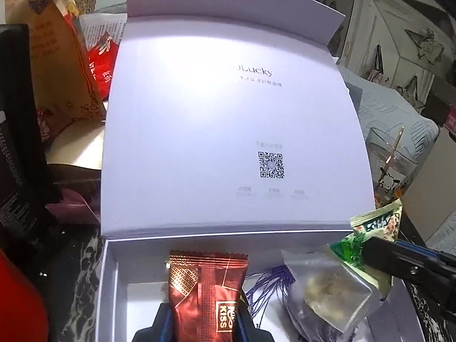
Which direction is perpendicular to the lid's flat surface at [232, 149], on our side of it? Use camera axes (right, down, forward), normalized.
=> [0.25, -0.31, -0.92]
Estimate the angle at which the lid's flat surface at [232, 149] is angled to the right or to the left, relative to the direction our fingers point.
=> to the right by 7°
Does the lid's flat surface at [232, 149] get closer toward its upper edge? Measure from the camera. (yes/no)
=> no
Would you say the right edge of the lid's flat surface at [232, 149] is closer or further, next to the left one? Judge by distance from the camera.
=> further
